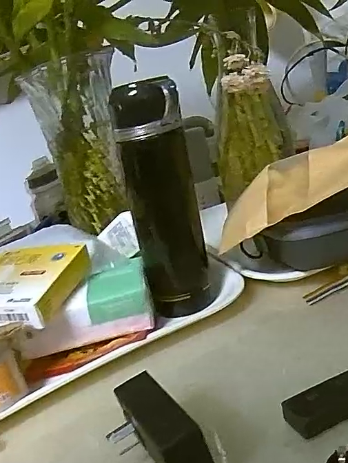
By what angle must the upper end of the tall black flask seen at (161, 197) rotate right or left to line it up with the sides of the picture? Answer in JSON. {"turn": "right", "degrees": 13}
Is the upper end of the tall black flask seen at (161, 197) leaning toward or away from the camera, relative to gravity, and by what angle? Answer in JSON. {"direction": "away", "degrees": 1}
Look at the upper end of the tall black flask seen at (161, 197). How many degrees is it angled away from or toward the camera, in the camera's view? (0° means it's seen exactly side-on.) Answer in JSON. {"direction": "toward", "degrees": 14}
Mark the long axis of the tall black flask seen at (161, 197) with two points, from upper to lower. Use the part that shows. (136, 81) and (189, 315)
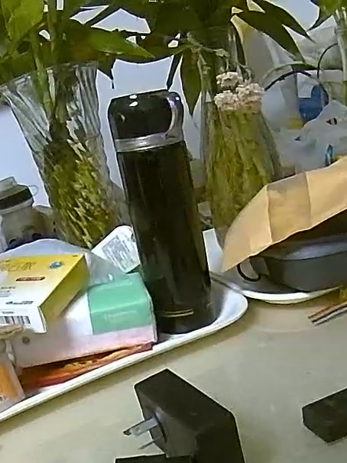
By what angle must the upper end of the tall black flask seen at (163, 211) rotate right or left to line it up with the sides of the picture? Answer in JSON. {"turn": "right", "degrees": 13}
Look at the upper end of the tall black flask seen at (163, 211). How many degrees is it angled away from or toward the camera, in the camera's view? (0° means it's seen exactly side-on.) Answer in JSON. {"direction": "toward", "degrees": 12}
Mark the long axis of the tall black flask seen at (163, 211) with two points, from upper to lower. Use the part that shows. (135, 93) and (189, 331)
